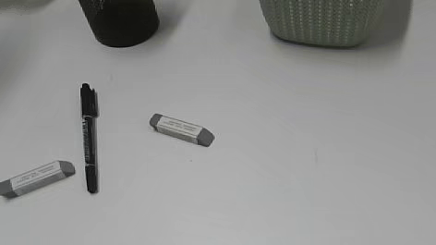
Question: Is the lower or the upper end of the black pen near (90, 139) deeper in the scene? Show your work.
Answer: Ends: upper (87, 83); lower (92, 193)
Axis, lower to upper (right, down, forward): [-0.16, -0.72, 0.68]
Result: Upper.

